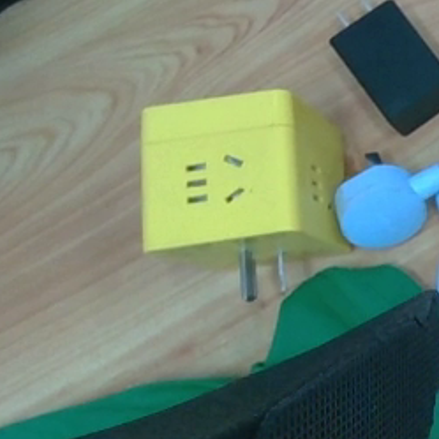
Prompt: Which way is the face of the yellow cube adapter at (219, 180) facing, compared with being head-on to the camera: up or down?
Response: Up.

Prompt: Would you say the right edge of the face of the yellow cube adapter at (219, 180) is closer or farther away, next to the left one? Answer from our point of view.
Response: Closer.

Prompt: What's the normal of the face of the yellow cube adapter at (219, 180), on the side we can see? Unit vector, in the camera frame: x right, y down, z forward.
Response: (-0.46, -0.18, -0.87)

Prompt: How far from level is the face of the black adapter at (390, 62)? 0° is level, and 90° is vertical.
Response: 0 deg.

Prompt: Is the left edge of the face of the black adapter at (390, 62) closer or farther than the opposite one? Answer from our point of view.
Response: Farther.

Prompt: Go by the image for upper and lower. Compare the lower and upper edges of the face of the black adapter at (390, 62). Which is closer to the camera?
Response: Lower.

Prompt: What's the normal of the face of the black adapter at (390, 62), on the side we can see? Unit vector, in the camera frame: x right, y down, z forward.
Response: (-0.48, -0.20, -0.85)

